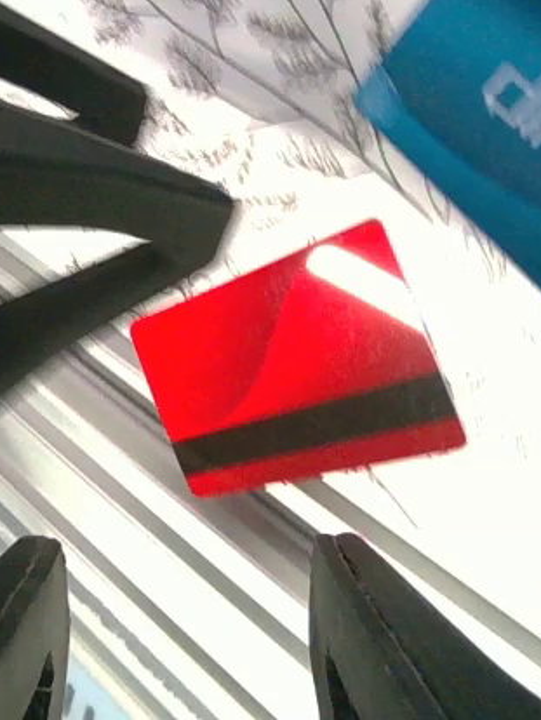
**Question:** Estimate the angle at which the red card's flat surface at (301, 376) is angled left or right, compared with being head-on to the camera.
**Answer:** 32° left

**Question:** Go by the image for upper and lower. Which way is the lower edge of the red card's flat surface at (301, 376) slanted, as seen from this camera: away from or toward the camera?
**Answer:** Away

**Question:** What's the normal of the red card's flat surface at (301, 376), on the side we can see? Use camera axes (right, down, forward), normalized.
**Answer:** x=-0.54, y=0.26, z=-0.80

